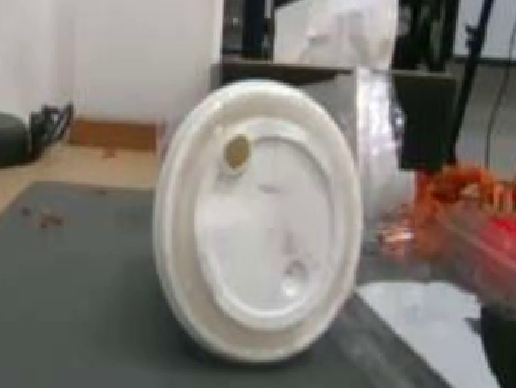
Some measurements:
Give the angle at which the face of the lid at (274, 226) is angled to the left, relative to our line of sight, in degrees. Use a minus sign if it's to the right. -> -19
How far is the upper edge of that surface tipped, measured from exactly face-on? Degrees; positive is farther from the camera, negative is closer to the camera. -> -2
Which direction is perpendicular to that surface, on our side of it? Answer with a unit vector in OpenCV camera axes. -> (0.30, -0.01, -0.96)
